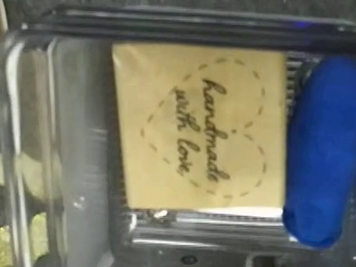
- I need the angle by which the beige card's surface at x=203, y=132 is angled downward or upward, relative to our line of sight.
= Down by 21 degrees
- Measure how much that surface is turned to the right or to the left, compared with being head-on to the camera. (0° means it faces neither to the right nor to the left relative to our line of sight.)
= Left by 7 degrees
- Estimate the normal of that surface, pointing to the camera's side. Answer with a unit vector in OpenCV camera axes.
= [-0.14, 0.37, -0.92]
